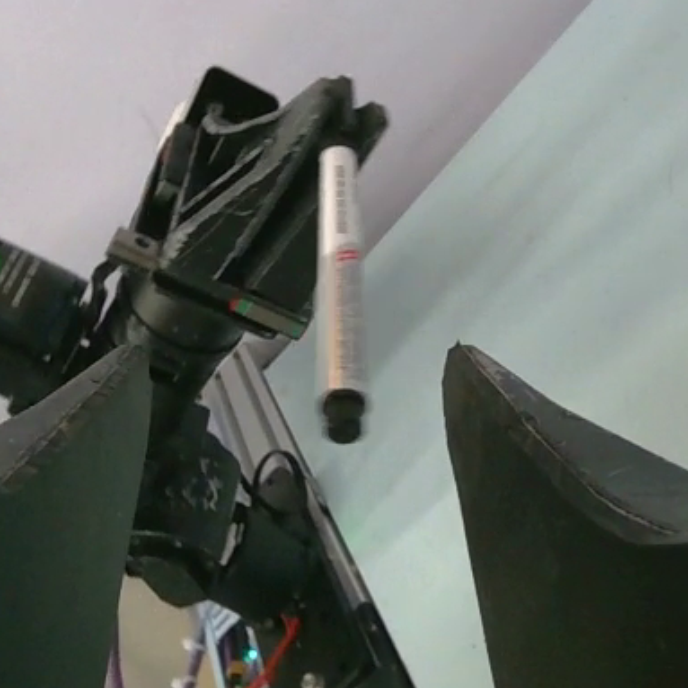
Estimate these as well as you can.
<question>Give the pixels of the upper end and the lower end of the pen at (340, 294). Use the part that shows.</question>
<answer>(335, 146) and (345, 444)</answer>
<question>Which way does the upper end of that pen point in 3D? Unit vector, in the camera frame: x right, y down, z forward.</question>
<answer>[-0.02, -0.73, 0.68]</answer>
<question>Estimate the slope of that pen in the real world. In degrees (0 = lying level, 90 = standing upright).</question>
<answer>3°</answer>
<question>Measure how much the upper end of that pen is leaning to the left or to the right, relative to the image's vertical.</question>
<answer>to the left by 2°</answer>
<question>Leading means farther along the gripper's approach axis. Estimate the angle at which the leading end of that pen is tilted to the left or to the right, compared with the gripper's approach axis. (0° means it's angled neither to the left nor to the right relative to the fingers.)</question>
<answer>to the right by 1°</answer>
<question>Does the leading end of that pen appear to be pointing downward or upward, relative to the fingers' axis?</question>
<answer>downward</answer>
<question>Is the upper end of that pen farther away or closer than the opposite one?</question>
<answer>farther away</answer>
